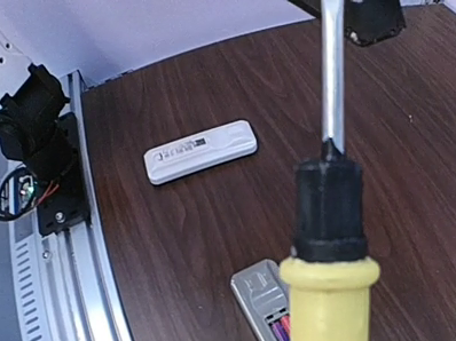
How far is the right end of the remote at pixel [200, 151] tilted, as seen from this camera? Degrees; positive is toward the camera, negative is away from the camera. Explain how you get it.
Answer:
Ends: right [254, 134]; left [146, 170]
Axis, left to right (right, down, forward): (0.95, -0.30, 0.11)
Result: -3
